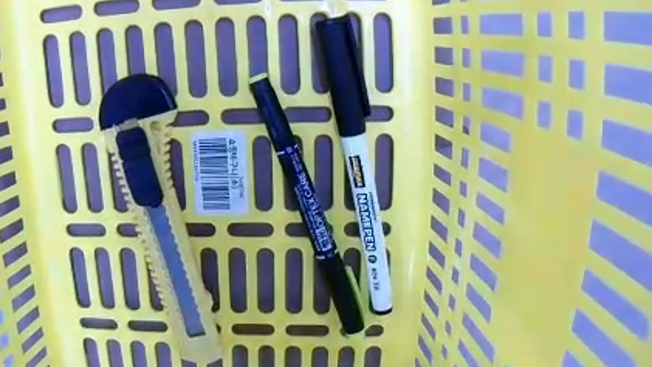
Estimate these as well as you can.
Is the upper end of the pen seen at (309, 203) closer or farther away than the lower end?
closer
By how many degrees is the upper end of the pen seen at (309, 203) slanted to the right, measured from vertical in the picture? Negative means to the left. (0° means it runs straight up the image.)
-22
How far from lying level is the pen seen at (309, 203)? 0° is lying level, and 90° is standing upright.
1°
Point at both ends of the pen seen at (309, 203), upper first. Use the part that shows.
(256, 76) and (356, 332)
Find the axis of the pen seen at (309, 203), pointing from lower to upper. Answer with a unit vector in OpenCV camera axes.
[-0.35, -0.91, -0.23]
